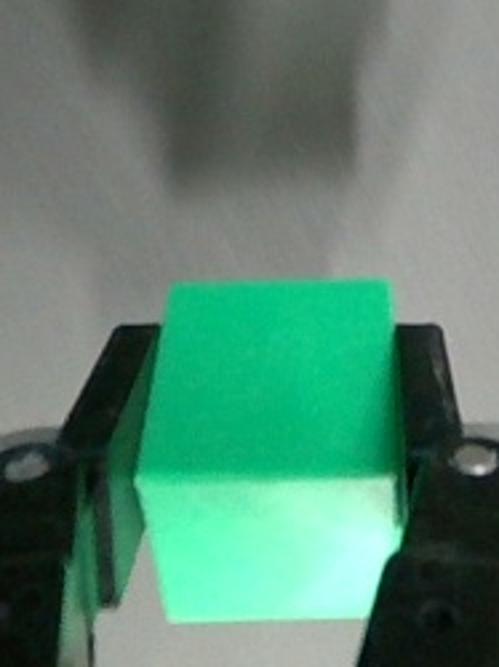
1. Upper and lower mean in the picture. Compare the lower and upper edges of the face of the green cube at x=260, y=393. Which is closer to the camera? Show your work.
Normal (right, down, forward): [-0.03, -0.66, -0.75]
Result: Lower.
